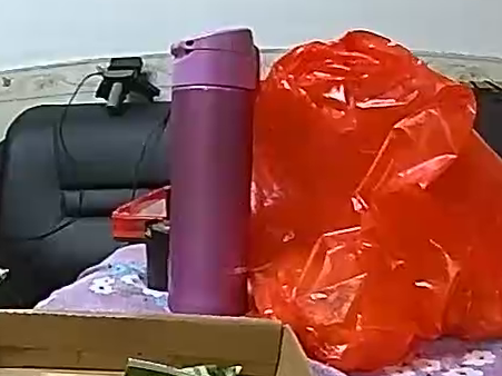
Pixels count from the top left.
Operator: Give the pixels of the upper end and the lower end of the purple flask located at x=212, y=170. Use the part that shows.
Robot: x=216, y=27 and x=204, y=314
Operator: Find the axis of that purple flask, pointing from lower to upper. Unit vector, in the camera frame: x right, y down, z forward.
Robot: (0.07, -1.00, -0.03)
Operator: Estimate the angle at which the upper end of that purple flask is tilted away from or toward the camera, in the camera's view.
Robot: 0°
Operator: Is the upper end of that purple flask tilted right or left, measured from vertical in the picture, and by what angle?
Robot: right by 2°
